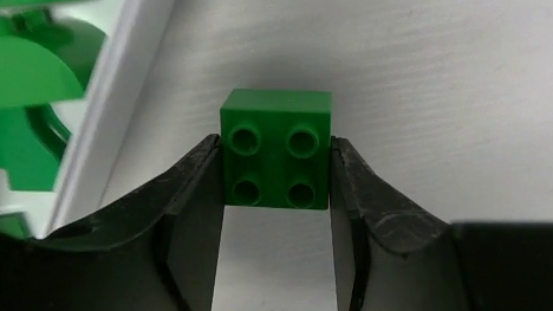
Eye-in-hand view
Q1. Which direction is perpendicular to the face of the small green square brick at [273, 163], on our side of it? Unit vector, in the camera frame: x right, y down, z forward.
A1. x=-0.11, y=0.50, z=-0.86

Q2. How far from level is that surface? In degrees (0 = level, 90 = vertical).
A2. 5 deg.

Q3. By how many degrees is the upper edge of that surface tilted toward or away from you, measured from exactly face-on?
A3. Toward by 31 deg.

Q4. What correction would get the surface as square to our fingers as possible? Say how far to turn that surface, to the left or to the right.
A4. Turn it right by 4 deg.

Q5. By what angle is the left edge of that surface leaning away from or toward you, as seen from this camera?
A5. Away by 8 deg.

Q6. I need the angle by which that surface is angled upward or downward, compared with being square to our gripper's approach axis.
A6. Up by 28 deg.

